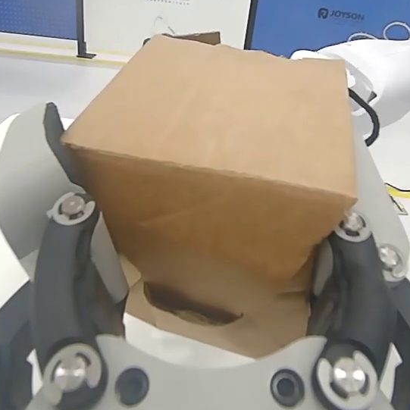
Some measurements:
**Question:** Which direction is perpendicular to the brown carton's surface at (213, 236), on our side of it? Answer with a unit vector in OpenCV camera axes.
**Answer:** [-0.23, 0.71, -0.67]

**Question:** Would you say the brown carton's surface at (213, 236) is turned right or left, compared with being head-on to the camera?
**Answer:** Left.

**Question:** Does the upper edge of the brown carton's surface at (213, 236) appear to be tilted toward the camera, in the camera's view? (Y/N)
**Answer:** Y

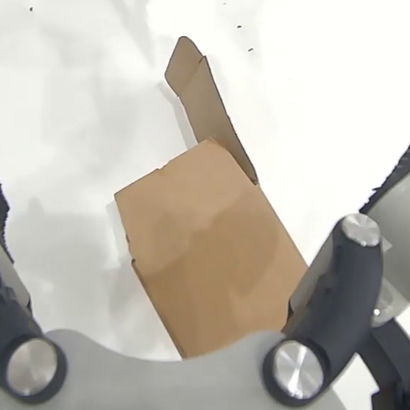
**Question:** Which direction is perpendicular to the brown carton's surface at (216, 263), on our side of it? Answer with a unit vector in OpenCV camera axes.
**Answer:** [0.15, -0.13, -0.98]

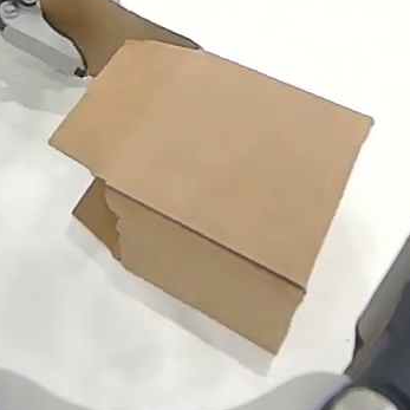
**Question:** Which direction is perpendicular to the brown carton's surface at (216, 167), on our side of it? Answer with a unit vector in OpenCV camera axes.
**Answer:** [-0.02, -0.43, -0.90]

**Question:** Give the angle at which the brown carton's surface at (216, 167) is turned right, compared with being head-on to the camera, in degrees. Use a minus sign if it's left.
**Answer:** 0

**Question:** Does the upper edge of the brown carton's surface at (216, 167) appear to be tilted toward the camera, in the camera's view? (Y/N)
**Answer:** N

